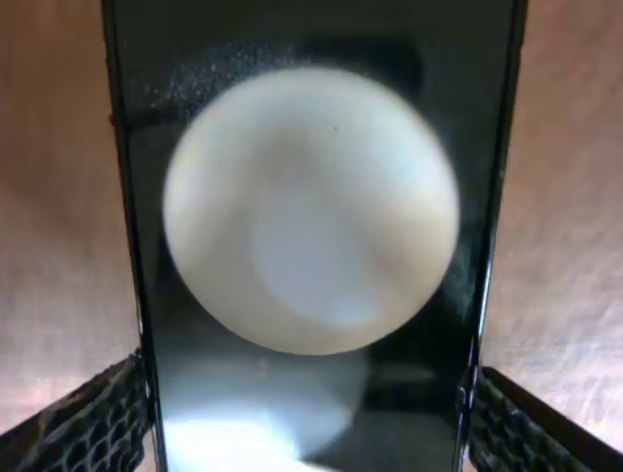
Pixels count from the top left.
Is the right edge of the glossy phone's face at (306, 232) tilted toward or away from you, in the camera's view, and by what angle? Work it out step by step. Normal (right, down, forward): x=-0.05, y=0.28, z=-0.96
Result: toward me by 3 degrees
